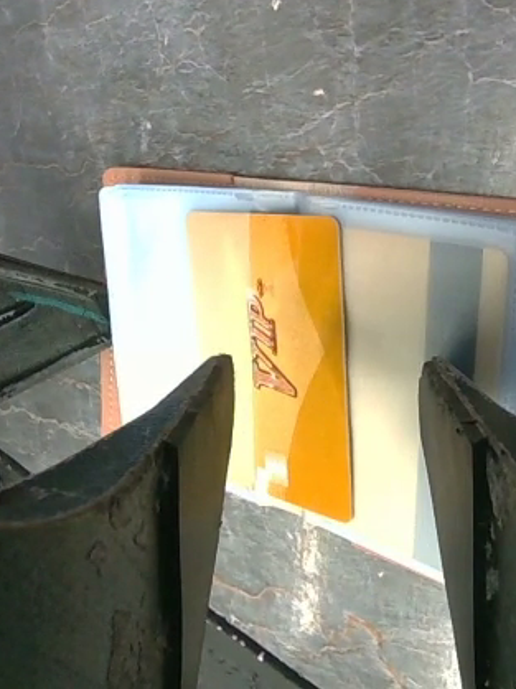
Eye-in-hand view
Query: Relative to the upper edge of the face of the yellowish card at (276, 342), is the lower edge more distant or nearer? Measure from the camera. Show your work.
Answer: Normal (right, down, forward): x=-0.65, y=0.27, z=-0.71
Result: more distant
